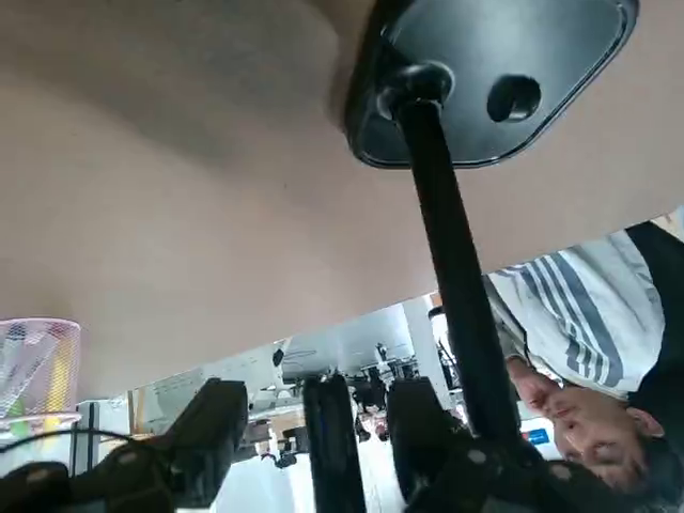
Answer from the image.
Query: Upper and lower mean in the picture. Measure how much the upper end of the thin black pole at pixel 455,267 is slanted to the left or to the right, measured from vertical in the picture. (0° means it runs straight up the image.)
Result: 13° left
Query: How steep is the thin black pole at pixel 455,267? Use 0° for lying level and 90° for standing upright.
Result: 86°
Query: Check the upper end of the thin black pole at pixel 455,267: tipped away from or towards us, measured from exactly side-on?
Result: Away
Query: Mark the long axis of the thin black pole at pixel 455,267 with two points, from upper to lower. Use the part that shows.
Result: 414,99 and 497,444
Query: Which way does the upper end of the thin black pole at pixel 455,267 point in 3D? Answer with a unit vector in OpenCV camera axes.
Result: x=-0.13, y=-0.92, z=0.36
